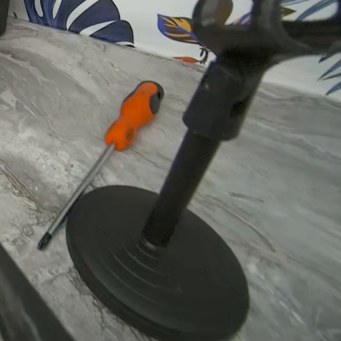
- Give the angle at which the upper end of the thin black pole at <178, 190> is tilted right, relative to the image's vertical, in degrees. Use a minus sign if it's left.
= 27
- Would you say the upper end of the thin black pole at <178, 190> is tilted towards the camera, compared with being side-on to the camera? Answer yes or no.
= Yes.
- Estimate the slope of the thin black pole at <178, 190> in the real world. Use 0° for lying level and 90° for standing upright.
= 88 degrees.
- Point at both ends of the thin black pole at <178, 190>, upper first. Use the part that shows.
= <205, 135> and <150, 243>
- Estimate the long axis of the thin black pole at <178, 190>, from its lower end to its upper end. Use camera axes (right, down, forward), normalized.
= x=0.31, y=-0.68, z=-0.67
